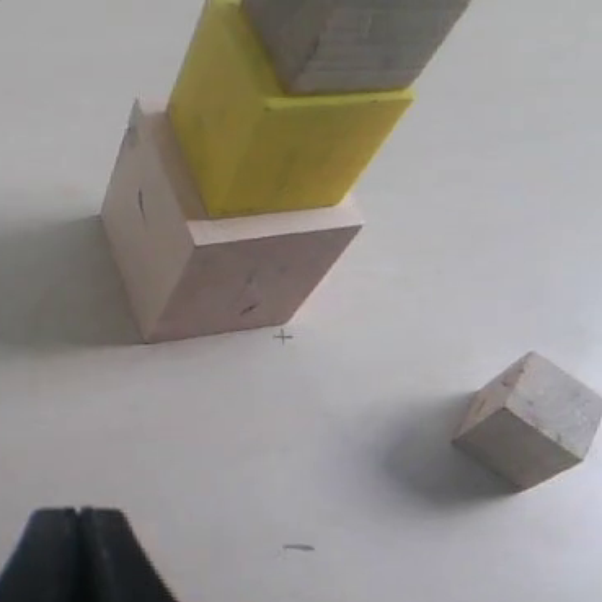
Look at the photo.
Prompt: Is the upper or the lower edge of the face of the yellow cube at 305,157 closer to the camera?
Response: upper

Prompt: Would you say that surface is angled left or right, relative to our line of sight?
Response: right

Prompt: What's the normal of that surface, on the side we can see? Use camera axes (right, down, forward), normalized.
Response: [0.37, 0.83, -0.42]

